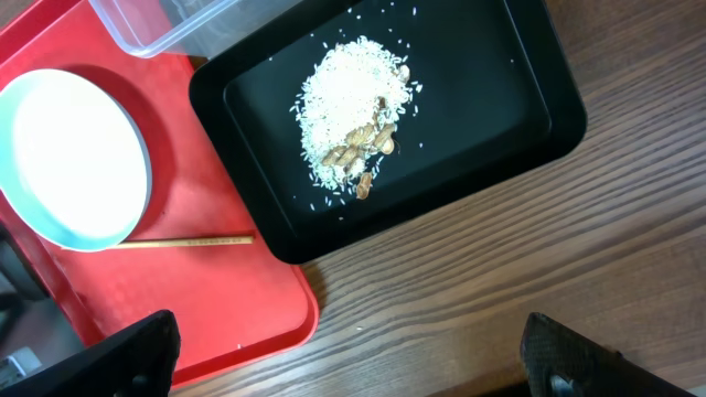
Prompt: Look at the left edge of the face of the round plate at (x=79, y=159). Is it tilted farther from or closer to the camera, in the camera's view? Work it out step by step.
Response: Normal (right, down, forward): x=-0.17, y=0.25, z=-0.95
Result: farther

